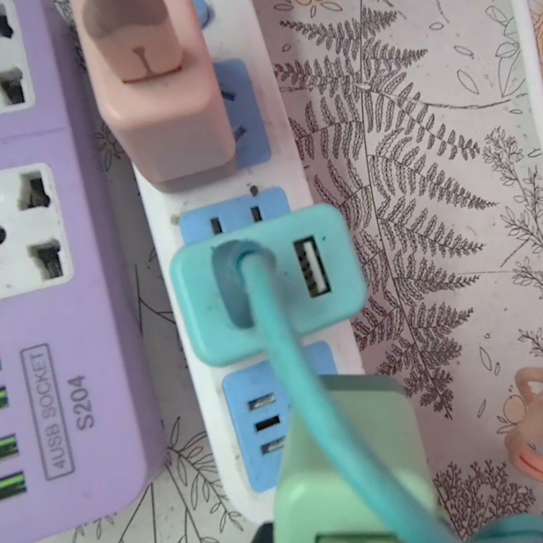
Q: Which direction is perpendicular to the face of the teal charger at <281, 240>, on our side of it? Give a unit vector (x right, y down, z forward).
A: x=0.07, y=-0.15, z=-0.99
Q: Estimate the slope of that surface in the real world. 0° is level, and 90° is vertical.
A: 2 degrees.
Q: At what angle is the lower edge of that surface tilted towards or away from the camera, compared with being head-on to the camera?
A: 12 degrees towards.
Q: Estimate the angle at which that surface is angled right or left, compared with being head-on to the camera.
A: 5 degrees right.
